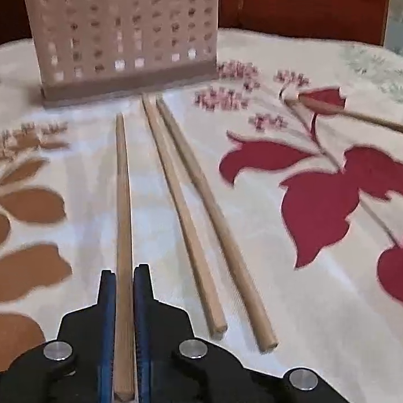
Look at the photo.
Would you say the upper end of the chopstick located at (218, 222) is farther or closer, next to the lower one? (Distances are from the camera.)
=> farther
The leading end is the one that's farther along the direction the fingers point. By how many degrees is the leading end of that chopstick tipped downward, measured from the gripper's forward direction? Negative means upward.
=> -23
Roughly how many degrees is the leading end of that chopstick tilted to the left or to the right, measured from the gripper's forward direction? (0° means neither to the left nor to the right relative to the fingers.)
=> 6° left
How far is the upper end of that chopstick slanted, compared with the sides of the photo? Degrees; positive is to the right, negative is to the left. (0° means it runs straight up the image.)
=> -24
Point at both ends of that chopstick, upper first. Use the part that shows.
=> (158, 97) and (271, 350)
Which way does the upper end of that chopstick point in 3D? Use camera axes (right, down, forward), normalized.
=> x=-0.28, y=-0.63, z=0.72
